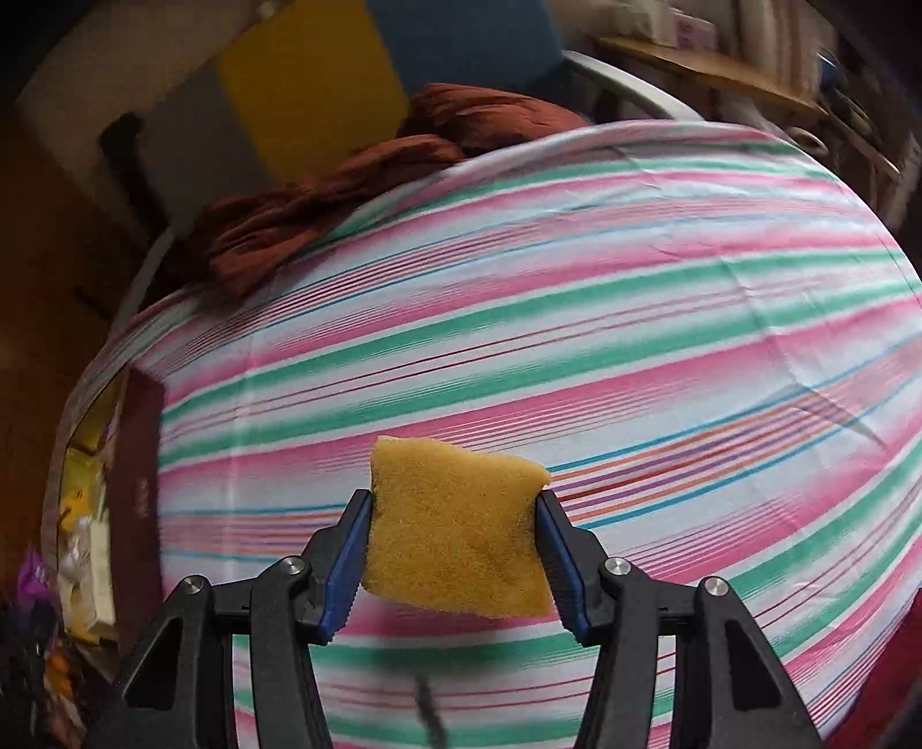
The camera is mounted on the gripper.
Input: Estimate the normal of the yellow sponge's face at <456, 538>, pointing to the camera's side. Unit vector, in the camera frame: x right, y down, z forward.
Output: [0.03, -0.26, -0.96]
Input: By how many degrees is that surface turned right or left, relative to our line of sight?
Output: Right by 1°
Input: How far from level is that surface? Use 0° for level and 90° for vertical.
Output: 21°
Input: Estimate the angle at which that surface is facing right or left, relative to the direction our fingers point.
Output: 0°
